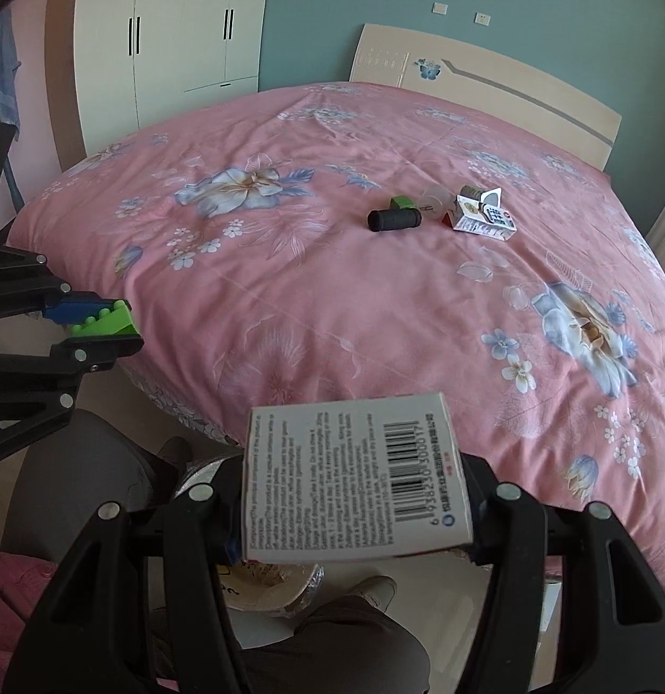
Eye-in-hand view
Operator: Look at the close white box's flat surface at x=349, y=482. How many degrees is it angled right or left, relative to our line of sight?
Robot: left by 4 degrees
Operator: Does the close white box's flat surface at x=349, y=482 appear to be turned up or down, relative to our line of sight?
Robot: up
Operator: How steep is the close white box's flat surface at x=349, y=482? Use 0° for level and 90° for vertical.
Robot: 11 degrees
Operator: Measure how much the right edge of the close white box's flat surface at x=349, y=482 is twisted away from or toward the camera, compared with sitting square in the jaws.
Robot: toward by 3 degrees
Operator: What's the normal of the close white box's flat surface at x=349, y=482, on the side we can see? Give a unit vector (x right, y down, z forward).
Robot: [-0.10, -0.59, -0.80]
